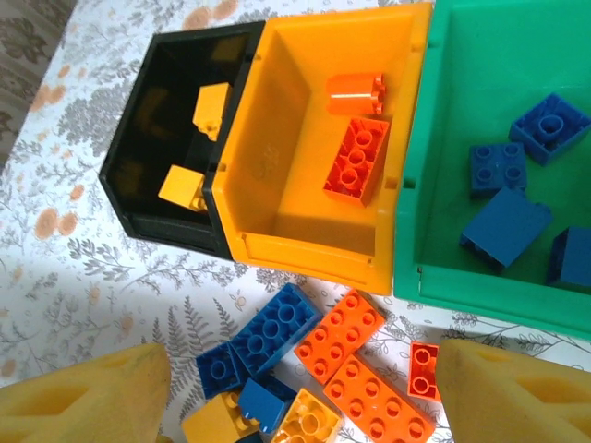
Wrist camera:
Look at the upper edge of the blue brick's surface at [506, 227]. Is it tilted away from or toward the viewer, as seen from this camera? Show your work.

Normal (right, down, forward): (-0.38, -0.28, -0.88)
Result: away from the viewer

